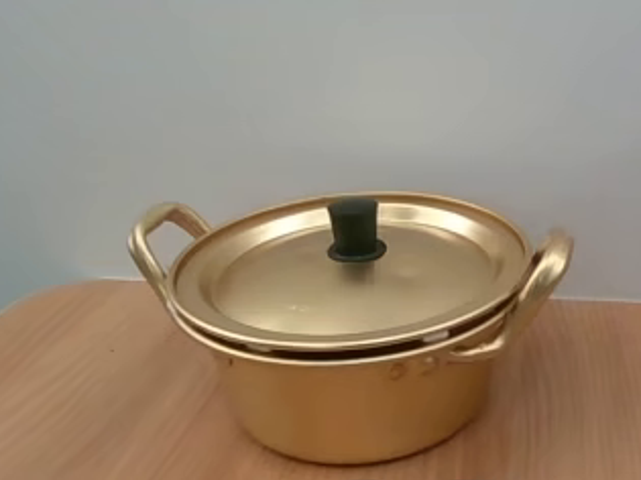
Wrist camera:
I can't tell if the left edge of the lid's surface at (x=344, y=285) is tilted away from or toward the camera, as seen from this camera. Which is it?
away from the camera
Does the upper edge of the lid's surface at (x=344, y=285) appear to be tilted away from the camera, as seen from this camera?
yes
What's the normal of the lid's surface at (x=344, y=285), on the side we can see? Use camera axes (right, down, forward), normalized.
(-0.13, -0.90, -0.42)
